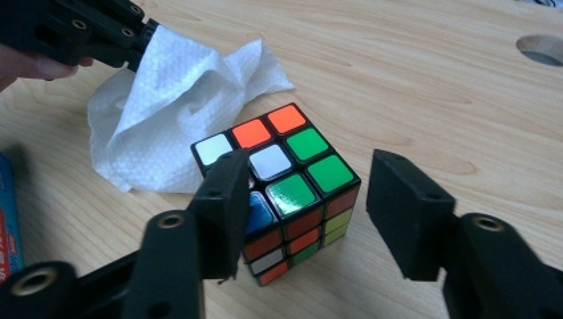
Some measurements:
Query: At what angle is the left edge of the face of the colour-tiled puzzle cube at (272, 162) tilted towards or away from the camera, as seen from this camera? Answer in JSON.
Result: {"direction": "away", "degrees": 2}
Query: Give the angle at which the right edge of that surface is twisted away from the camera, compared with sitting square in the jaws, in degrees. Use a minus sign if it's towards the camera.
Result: -1
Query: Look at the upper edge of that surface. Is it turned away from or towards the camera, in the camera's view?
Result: away
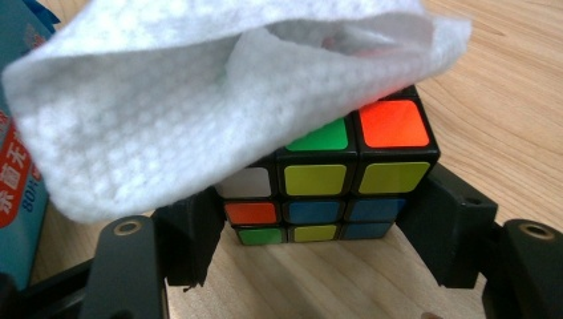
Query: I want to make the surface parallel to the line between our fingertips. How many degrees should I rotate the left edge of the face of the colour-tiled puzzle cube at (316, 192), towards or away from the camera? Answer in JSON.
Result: {"turn": "away", "degrees": 1}
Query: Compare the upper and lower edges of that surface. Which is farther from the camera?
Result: lower
